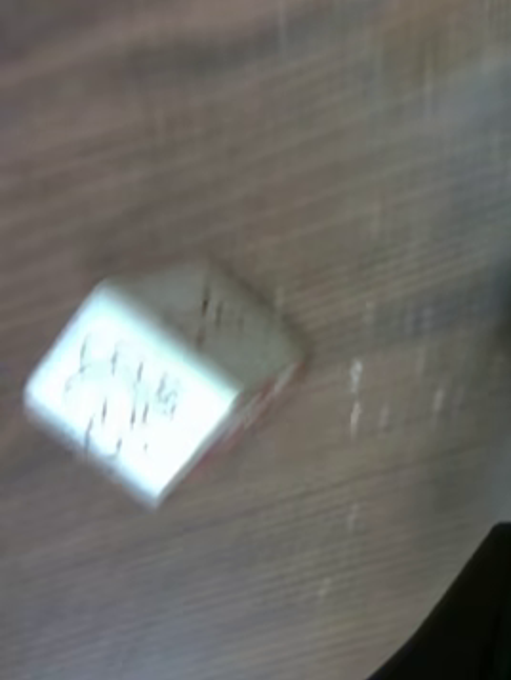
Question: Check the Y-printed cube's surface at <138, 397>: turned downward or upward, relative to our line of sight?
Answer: down

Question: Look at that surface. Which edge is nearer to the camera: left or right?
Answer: right

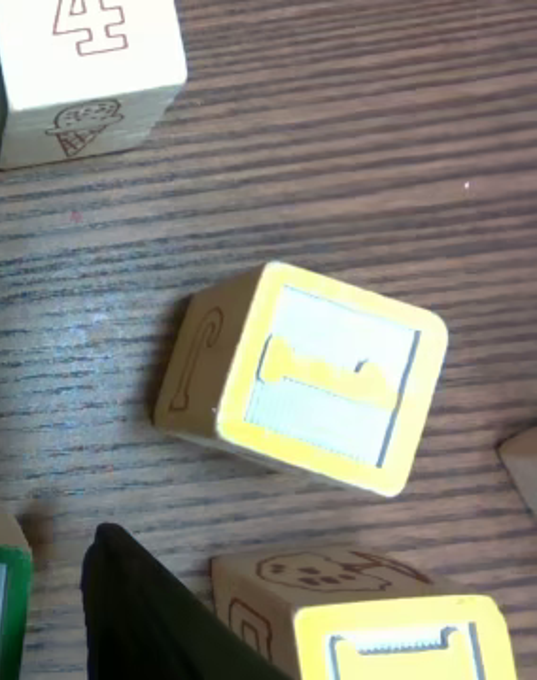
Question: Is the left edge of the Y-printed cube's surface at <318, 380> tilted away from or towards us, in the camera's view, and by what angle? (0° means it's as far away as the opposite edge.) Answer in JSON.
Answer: {"direction": "towards", "degrees": 29}

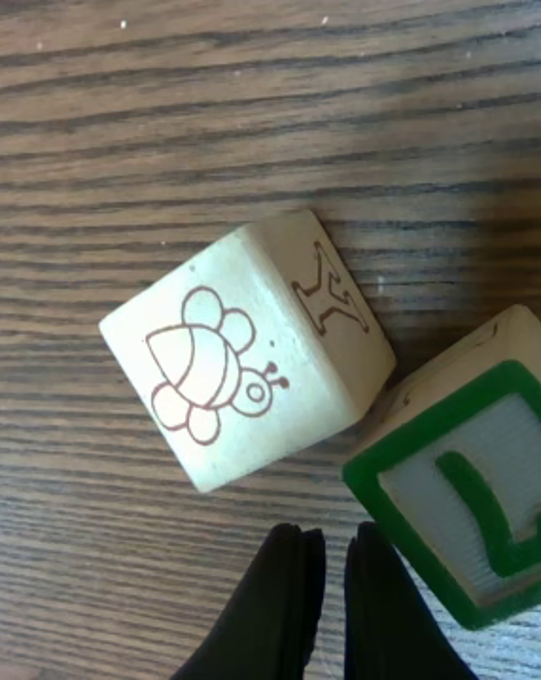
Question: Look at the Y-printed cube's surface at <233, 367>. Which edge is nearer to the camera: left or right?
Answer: right

